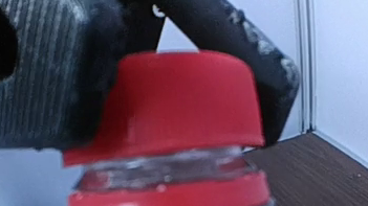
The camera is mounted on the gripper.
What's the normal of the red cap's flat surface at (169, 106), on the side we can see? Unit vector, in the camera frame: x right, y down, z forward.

x=0.08, y=-0.33, z=-0.94

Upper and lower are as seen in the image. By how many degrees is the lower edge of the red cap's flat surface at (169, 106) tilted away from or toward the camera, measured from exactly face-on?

19° toward

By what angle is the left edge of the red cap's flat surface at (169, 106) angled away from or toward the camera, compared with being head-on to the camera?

2° toward

